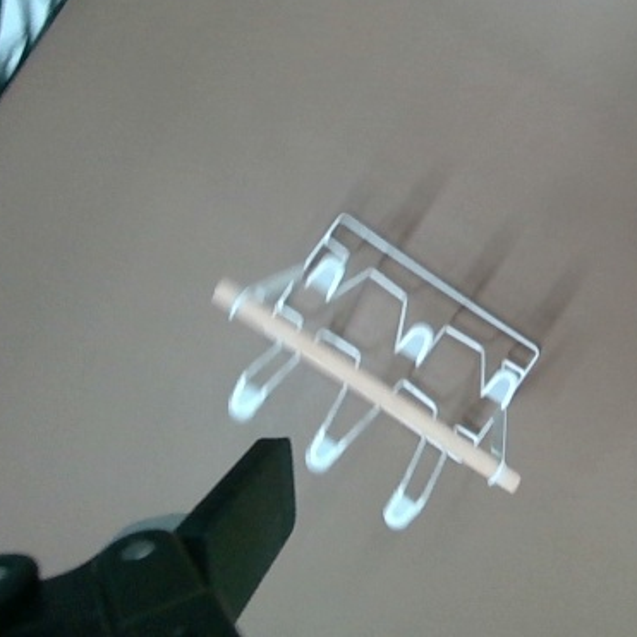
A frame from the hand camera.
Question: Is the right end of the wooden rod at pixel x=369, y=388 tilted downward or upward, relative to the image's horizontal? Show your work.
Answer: Ends: right x=518, y=485; left x=216, y=287
Result: Downward.

